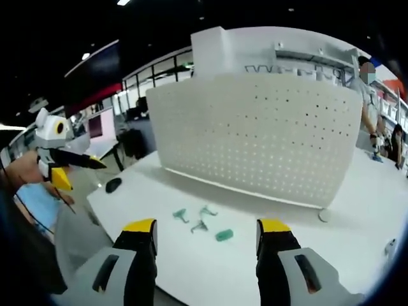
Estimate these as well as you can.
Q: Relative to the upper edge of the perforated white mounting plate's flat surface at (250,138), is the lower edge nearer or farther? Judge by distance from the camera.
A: Farther
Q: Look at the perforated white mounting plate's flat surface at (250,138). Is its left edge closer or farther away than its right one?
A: Farther away
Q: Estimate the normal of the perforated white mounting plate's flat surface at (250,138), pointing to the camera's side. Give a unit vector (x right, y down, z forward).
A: x=-0.52, y=0.42, z=-0.74
